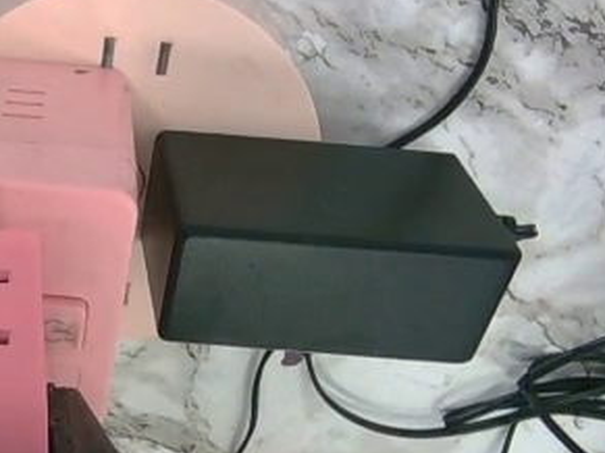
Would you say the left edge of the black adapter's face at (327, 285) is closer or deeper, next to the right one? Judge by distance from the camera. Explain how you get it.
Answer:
Normal (right, down, forward): [0.23, 0.50, -0.84]
Result: closer
